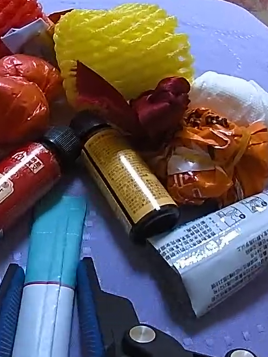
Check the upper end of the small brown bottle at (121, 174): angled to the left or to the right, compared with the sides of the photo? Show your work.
Ends: upper (78, 113); lower (162, 236)
Result: To the left.
